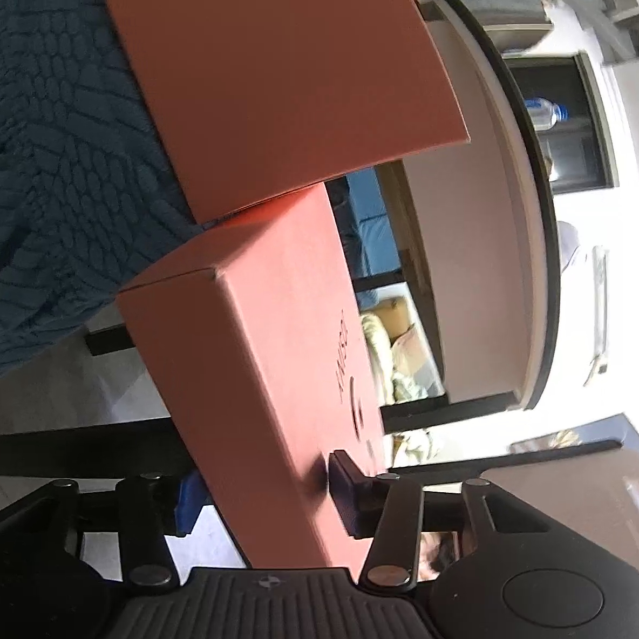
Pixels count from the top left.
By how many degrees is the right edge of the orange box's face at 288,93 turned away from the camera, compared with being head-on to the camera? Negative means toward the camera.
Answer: -9
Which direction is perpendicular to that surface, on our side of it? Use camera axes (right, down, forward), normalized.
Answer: (-0.09, 0.39, -0.92)
